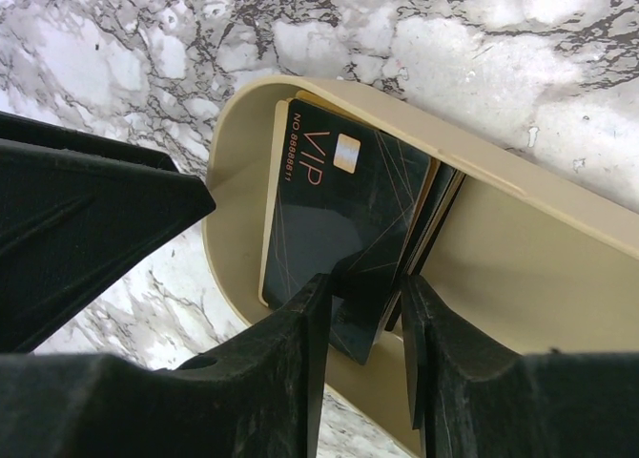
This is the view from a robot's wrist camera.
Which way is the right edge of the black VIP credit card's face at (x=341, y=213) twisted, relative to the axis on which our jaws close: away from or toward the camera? toward the camera
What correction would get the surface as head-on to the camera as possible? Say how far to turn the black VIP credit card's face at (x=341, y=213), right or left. turn it right by 37 deg
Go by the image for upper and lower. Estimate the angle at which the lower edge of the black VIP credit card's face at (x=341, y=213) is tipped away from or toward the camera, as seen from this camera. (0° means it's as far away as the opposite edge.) away from the camera by 19 deg
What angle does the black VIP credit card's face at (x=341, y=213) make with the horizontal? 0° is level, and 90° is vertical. 2 deg
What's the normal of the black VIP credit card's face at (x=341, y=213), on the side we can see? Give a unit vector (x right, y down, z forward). [-0.61, 0.30, -0.73]
